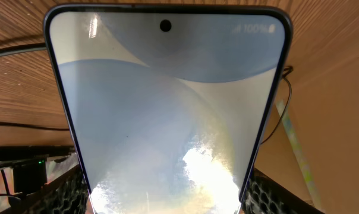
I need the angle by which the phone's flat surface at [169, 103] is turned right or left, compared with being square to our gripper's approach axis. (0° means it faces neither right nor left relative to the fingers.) 0°
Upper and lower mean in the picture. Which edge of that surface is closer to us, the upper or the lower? upper
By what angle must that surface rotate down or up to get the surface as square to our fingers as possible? turn it 2° up
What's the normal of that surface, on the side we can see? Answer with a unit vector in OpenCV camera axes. [0.04, 0.47, -0.88]
